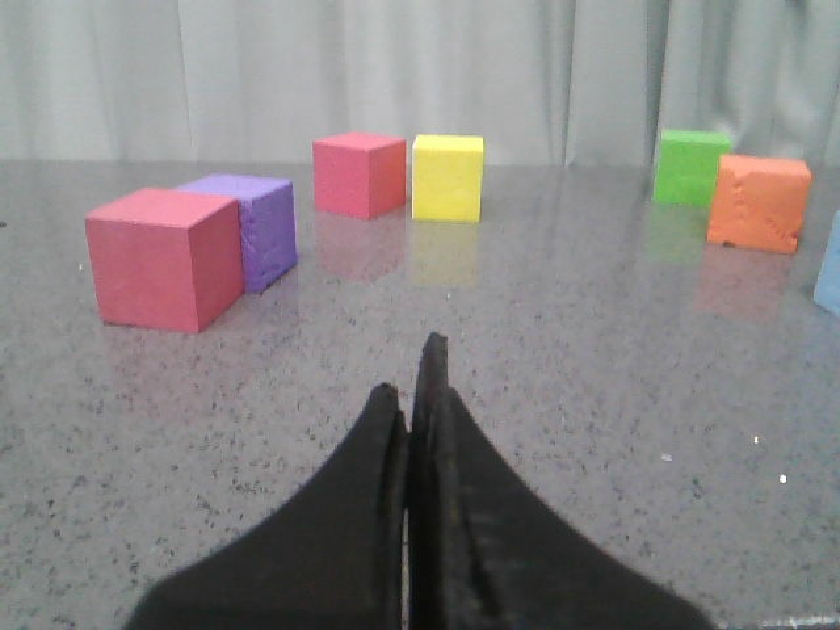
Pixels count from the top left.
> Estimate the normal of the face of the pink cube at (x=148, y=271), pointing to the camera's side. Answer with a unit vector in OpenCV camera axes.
(-0.19, 0.43, -0.88)
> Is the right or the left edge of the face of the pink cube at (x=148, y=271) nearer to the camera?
Right.
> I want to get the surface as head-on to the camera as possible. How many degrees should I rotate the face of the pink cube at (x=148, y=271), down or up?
Turn it up by 26 degrees.
